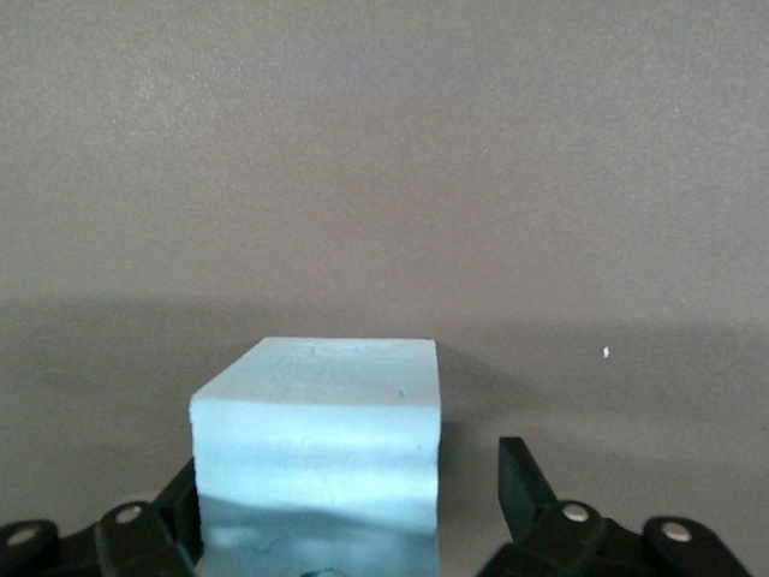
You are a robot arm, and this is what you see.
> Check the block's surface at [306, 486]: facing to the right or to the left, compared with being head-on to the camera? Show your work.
Normal (right, down, forward): x=-0.07, y=0.14, z=-0.99
Result: left
